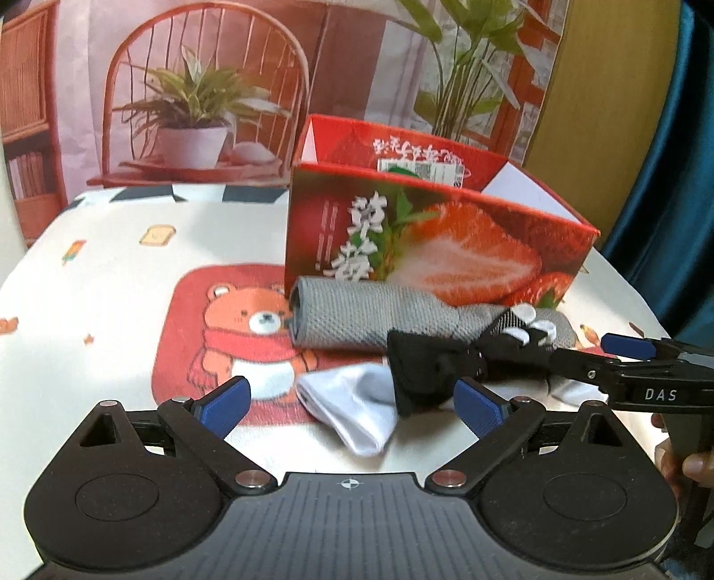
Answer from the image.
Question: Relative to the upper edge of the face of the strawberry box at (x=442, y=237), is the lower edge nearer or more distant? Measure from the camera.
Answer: More distant.

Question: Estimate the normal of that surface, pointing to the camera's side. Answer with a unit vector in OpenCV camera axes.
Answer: (0.07, 0.63, -0.78)

